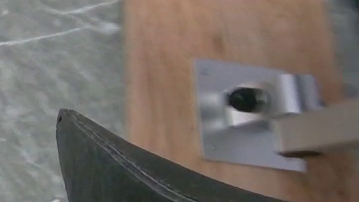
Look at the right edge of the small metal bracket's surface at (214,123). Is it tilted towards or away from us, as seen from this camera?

away from us

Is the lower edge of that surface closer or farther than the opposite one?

closer

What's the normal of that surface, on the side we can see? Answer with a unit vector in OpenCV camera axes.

[0.51, -0.28, -0.81]

